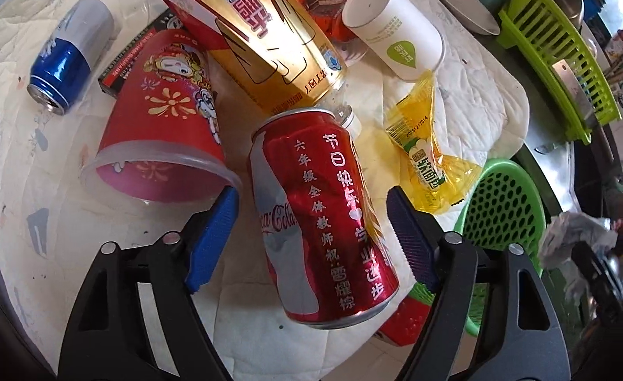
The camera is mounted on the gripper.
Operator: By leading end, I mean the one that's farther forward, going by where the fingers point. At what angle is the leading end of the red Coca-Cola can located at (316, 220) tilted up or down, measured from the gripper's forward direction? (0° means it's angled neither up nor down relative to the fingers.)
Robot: 50 degrees up
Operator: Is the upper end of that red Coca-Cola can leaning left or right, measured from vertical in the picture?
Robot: left
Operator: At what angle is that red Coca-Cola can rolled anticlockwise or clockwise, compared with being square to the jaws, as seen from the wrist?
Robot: 20 degrees anticlockwise
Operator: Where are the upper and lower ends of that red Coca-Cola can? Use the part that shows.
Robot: (287, 111) and (348, 326)
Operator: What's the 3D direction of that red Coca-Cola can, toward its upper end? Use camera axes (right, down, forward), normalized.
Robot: [-0.26, -0.95, 0.15]
